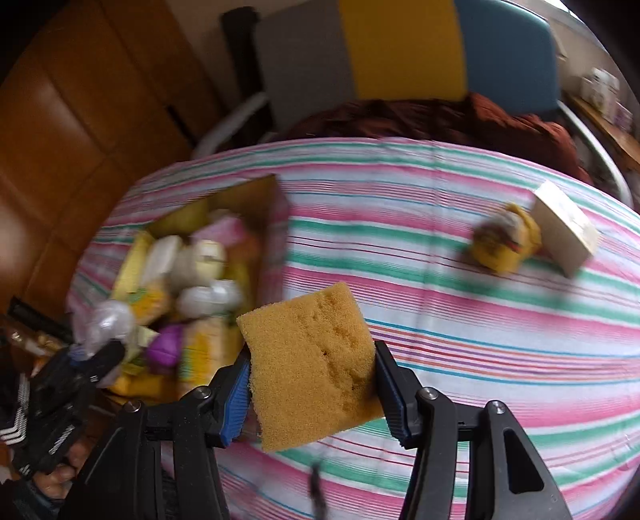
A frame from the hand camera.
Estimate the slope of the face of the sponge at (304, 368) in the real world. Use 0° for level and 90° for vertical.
19°
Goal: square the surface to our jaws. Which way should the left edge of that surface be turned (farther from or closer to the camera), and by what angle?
turn it farther from the camera by 4°
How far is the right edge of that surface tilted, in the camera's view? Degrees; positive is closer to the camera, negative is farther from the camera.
-2
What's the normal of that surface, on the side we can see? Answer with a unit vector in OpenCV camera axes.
[0.10, -0.52, -0.85]
